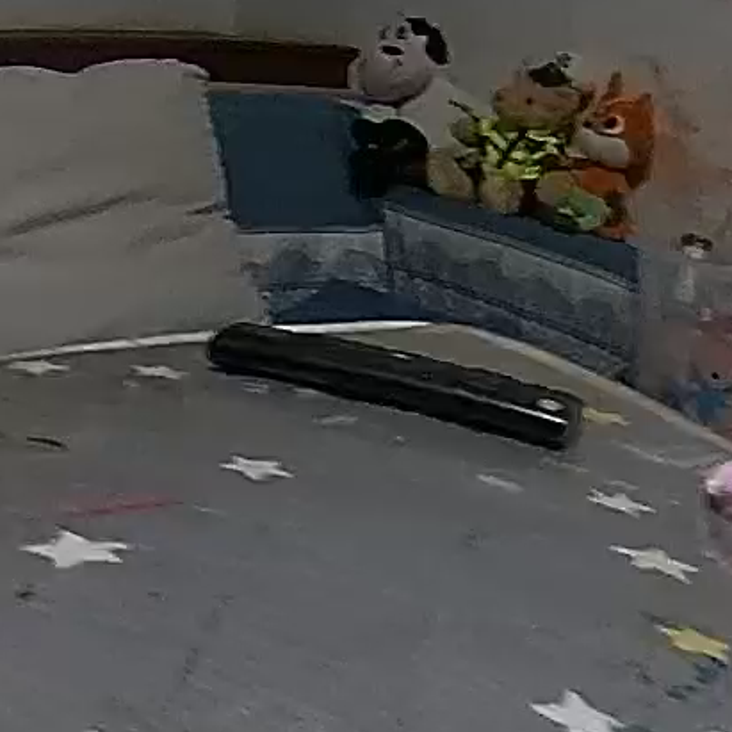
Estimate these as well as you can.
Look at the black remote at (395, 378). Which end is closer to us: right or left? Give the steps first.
Ends: left (209, 341); right (578, 426)
Axis, right to left (right, down, forward): (-0.92, -0.19, 0.33)
Result: The right end

